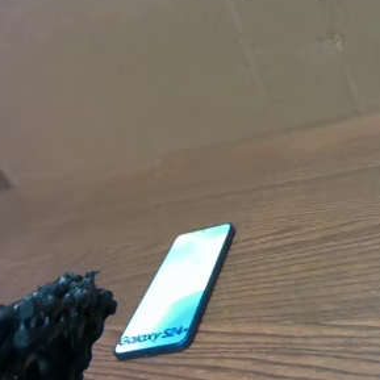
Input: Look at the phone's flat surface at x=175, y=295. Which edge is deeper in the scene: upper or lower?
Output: Upper
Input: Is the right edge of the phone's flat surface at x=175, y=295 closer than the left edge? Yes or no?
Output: Yes
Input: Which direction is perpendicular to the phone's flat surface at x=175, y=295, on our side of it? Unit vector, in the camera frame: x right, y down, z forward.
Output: (-0.46, -0.80, -0.38)
